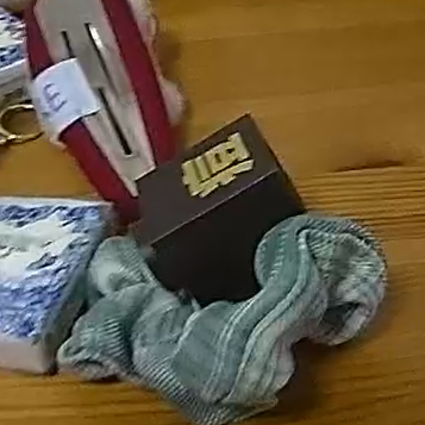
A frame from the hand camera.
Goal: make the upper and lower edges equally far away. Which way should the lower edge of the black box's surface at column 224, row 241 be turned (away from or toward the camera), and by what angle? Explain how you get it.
Normal (right, down, forward): x=0.13, y=0.39, z=-0.91
Result: Turn it toward the camera by 25°.
